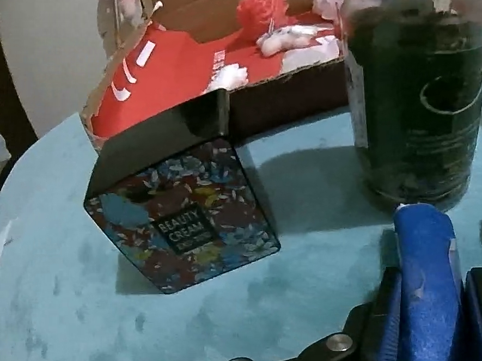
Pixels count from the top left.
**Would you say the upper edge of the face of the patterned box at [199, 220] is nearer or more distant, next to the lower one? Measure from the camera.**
nearer

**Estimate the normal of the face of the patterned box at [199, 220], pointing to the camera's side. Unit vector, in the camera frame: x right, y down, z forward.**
(0.10, 0.62, -0.78)

